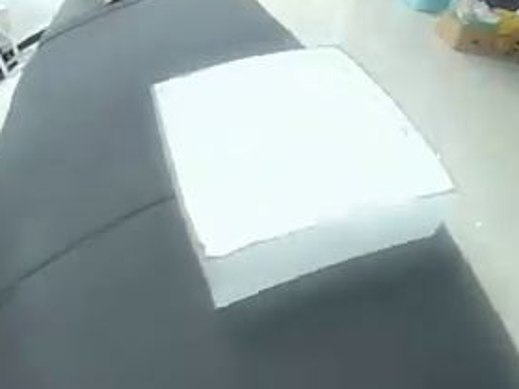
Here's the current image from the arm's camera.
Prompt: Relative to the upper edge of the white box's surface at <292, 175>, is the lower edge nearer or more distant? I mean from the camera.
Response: Nearer

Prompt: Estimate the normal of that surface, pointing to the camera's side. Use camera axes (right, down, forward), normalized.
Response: [-0.05, -0.67, -0.74]

